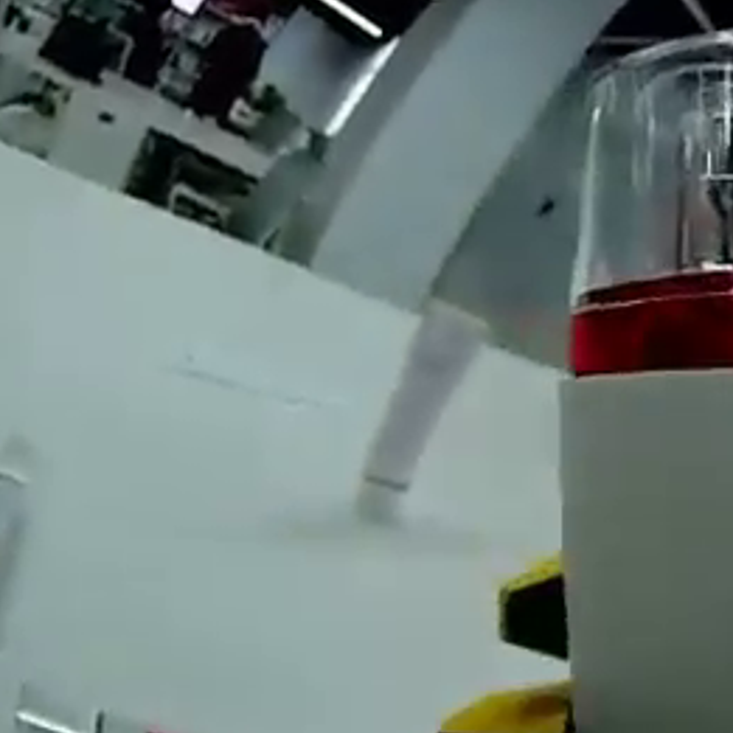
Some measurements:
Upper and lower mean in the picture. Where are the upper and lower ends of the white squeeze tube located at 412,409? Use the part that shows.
459,311 and 372,510
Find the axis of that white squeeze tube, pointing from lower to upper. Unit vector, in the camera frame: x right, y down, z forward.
[0.38, -0.87, -0.32]
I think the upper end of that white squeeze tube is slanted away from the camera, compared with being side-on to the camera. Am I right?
No
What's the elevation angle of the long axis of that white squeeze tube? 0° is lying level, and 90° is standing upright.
87°
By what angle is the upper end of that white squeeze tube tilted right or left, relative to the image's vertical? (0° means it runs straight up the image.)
24° right
